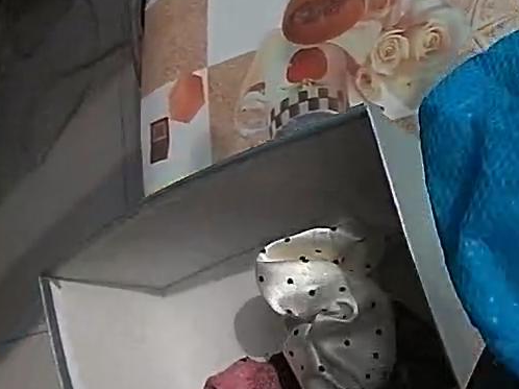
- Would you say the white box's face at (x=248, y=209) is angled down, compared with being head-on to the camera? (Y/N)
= Y
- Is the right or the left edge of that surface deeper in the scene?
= The right edge.
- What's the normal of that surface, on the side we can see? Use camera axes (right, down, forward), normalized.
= (0.16, 0.92, -0.35)
